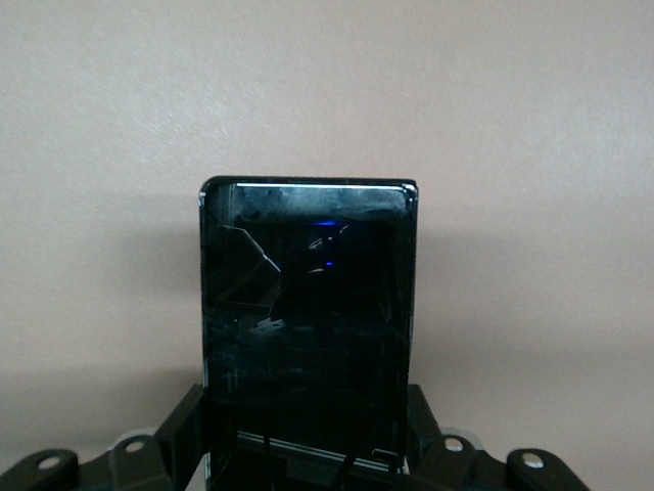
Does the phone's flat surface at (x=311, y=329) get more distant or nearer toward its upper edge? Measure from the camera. nearer
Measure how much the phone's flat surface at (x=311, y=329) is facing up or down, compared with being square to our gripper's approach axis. down by 1 degree
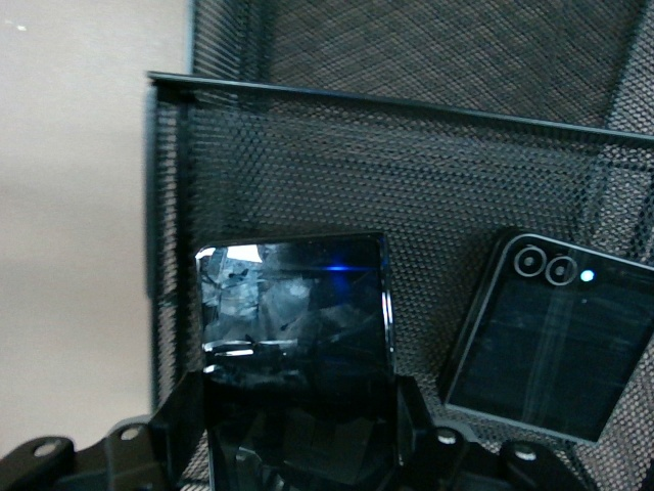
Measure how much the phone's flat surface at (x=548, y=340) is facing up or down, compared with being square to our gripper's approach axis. down by 7 degrees
